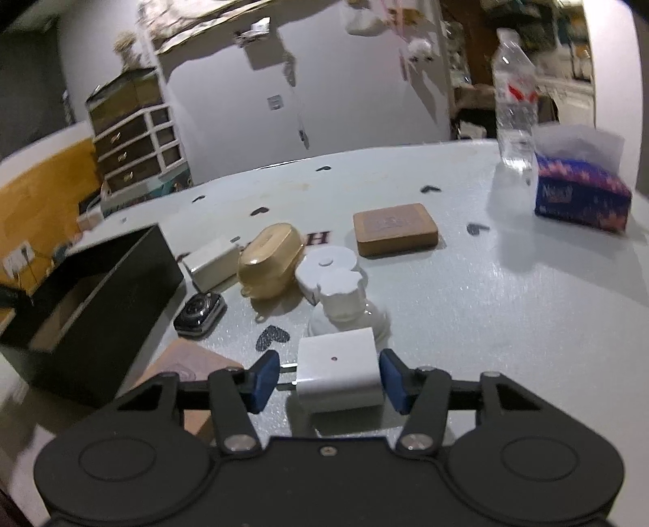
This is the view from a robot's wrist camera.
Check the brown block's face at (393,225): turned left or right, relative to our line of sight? left
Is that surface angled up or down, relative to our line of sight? up
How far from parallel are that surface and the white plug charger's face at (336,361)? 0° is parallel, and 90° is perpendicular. 1 degree
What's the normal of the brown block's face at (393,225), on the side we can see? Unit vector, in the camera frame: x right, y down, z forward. x=-0.21, y=-0.81, z=-0.54
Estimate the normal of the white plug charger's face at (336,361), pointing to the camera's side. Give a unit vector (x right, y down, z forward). x=-0.22, y=-0.82, z=-0.53
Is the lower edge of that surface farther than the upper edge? no
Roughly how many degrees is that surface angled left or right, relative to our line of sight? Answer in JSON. {"direction": "left", "degrees": 14}
